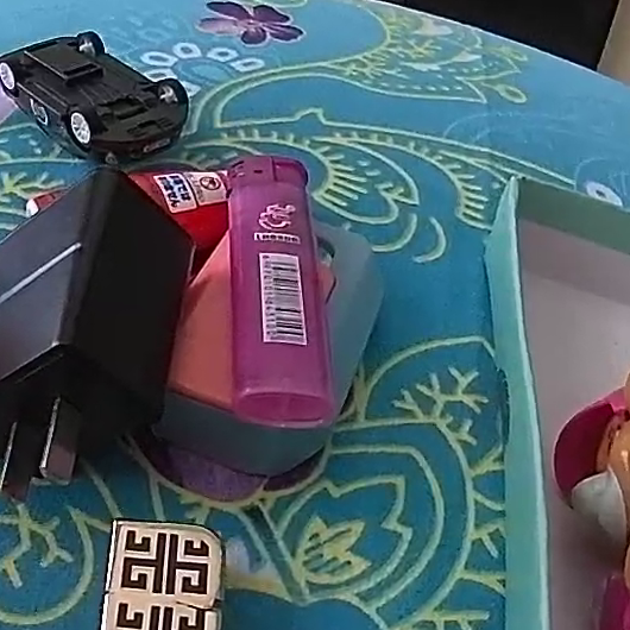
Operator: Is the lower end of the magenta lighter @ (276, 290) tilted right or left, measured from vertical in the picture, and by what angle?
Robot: right by 4 degrees
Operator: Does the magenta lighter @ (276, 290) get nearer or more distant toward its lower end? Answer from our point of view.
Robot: nearer
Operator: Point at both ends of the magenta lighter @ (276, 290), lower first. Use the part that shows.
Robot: (284, 427) and (265, 155)
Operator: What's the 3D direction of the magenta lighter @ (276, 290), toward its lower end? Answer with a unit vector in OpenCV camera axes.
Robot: x=0.07, y=0.71, z=-0.71
